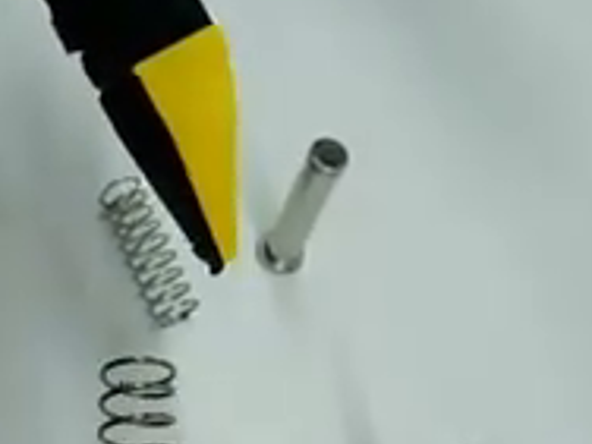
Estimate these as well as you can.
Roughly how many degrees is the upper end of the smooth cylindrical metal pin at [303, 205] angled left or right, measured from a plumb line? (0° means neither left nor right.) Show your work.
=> Ends: upper [335, 140]; lower [271, 270]
Axis, lower to upper (right, down, forward): (0.27, -0.52, -0.81)
Up: (0.27, -0.54, -0.80)
Result: 0 degrees.
